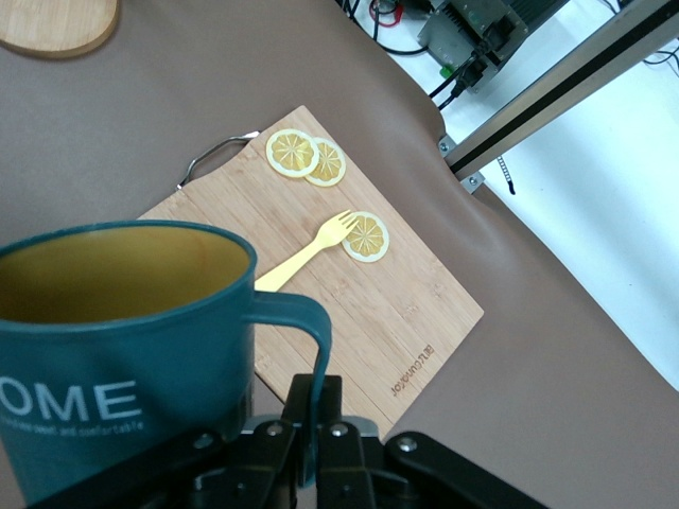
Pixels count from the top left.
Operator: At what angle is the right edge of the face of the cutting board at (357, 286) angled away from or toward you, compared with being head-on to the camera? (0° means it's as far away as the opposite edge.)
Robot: 21 degrees away from me
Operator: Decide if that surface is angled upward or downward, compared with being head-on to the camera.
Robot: Upward
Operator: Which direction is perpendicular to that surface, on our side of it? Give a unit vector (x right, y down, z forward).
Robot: (0.31, -0.22, -0.92)
